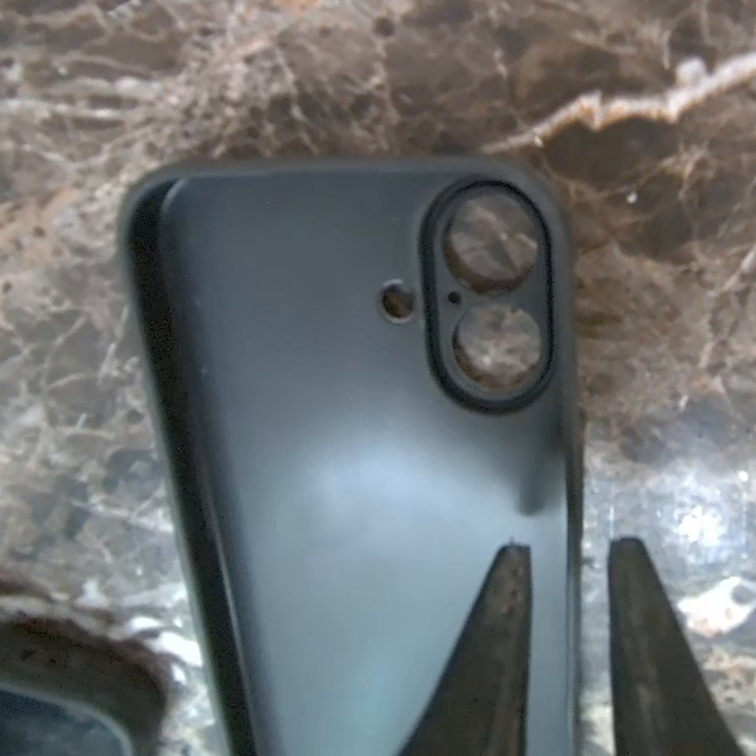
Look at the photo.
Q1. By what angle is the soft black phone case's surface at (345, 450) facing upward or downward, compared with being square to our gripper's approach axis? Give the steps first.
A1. Normal (right, down, forward): (-0.30, 0.42, -0.86)
Fingers: (0.26, -0.61, 0.75)
Result: upward by 13°

